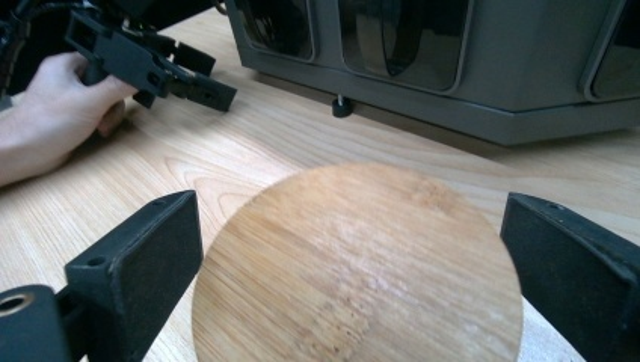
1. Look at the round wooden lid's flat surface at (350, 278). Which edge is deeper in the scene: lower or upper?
upper
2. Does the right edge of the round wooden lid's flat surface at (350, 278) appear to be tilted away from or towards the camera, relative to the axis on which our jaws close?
towards
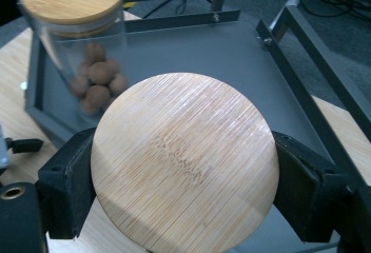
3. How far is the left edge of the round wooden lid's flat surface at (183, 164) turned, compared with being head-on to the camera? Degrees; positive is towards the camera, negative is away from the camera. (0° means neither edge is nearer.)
7
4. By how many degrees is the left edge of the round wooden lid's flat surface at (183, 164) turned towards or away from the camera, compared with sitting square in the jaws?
0°
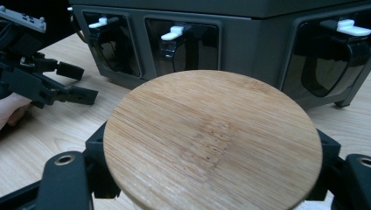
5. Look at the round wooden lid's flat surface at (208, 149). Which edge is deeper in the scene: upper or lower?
upper
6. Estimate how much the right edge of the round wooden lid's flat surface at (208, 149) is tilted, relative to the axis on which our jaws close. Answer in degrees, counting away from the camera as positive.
-2
